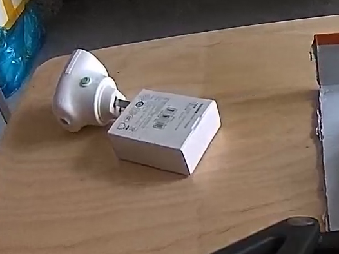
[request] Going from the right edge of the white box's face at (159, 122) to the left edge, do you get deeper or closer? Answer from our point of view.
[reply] deeper
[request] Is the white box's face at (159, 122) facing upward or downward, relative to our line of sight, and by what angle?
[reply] upward by 53 degrees
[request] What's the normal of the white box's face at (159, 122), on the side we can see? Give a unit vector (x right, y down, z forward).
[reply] x=-0.27, y=-0.76, z=-0.60
